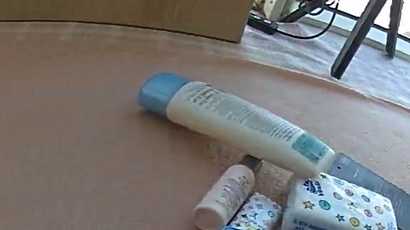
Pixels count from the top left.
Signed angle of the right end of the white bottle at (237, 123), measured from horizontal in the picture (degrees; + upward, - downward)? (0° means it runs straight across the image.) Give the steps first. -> Ends: right (329, 168); left (143, 84)
Result: -24
